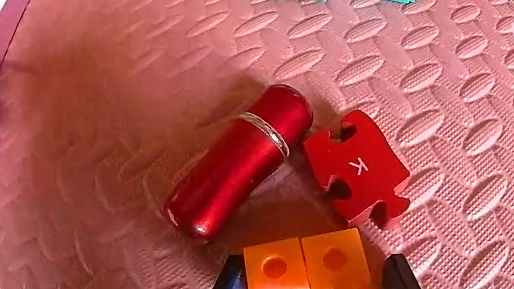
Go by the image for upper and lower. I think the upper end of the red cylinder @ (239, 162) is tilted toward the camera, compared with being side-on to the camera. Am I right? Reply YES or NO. NO
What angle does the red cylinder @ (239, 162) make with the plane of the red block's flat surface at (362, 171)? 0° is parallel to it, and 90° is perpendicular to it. 0°
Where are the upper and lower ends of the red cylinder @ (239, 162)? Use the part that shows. (302, 95) and (179, 230)
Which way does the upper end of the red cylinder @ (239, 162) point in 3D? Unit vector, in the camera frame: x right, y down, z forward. x=0.66, y=-0.71, z=0.26
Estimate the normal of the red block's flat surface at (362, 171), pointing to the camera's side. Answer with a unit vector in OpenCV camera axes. x=-0.16, y=-0.48, z=-0.86
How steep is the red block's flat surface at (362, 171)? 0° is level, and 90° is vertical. 1°
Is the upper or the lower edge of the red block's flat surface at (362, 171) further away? upper
